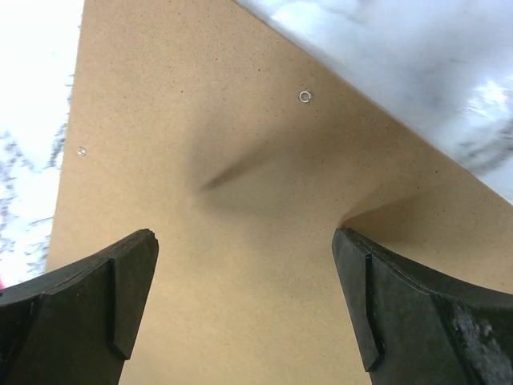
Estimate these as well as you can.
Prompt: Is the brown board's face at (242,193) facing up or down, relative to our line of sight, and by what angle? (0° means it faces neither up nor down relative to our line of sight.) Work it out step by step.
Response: Normal (right, down, forward): x=-0.35, y=0.46, z=-0.81
Result: down by 30°

